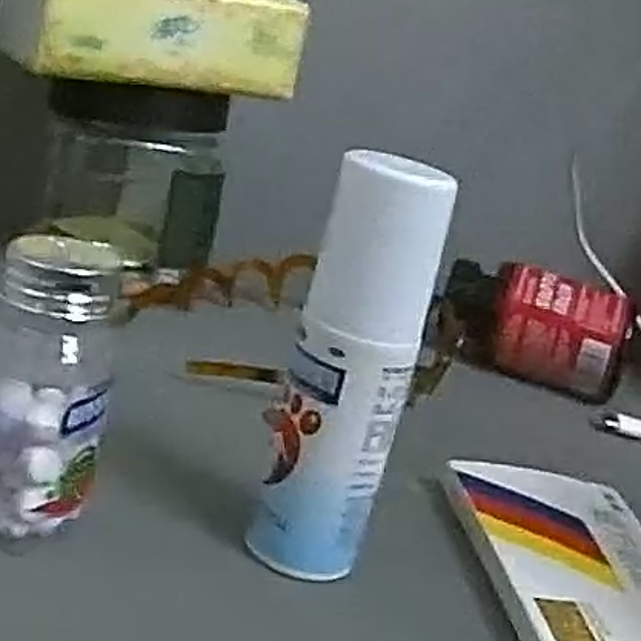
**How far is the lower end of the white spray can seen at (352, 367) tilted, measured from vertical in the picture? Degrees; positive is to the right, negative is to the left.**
-14

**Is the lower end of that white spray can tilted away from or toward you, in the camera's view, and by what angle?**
Away by 16 degrees

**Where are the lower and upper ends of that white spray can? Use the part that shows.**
(297, 577) and (401, 156)

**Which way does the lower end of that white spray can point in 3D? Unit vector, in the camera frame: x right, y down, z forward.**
(-0.23, 0.94, 0.24)

